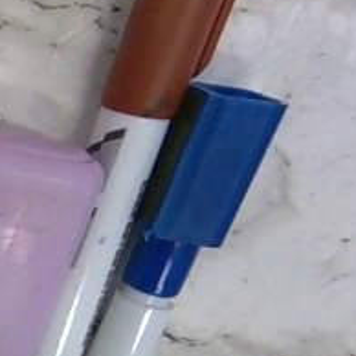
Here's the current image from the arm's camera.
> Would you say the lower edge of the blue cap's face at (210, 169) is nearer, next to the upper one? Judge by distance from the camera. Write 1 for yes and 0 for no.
0
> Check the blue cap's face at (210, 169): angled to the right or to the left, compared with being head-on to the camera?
right
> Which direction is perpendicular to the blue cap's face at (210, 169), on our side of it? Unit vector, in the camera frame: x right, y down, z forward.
(0.37, 0.27, -0.89)
